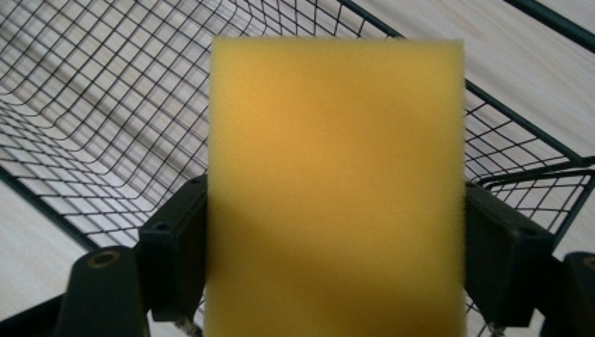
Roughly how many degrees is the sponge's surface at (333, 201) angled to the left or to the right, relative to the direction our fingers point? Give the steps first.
Normal (right, down, forward): x=-0.01, y=0.04, z=-1.00
Fingers: x=-0.01, y=-0.29, z=0.96
Result: left by 1 degree
